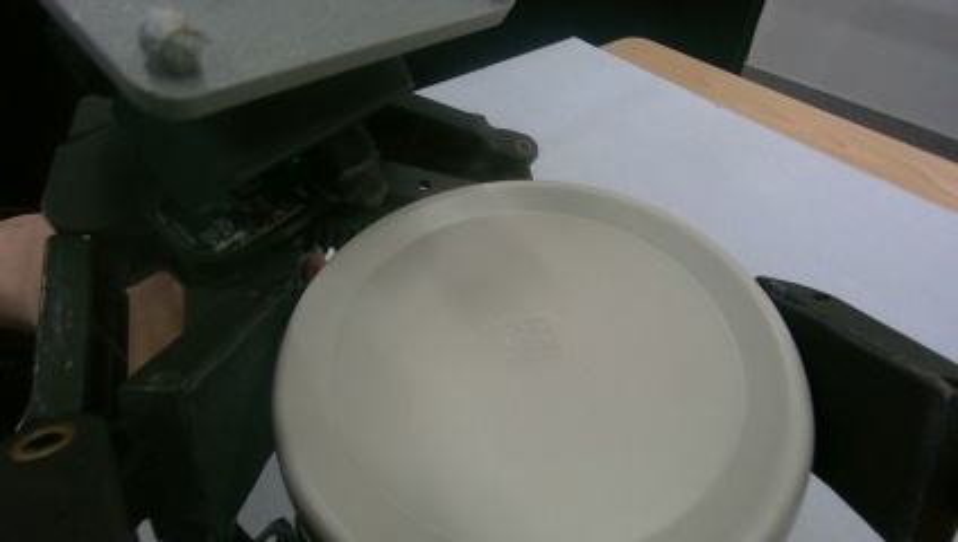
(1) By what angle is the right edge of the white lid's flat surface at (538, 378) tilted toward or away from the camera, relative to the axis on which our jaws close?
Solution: 0 degrees.
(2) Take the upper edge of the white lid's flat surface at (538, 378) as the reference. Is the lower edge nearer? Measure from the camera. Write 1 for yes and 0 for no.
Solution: 1
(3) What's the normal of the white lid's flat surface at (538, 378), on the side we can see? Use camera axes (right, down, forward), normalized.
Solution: (0.01, -0.64, -0.77)
